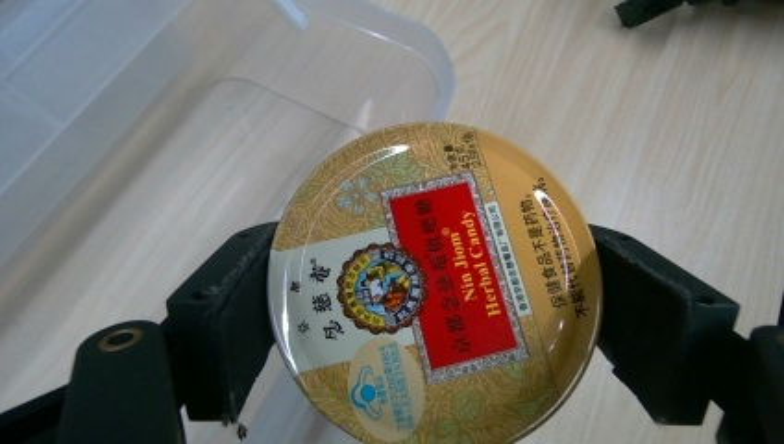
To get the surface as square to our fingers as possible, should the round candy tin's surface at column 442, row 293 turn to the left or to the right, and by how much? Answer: Turn it left by 2 degrees
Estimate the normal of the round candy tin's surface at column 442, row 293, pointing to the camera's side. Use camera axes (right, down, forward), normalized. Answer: x=0.02, y=-0.18, z=-0.98
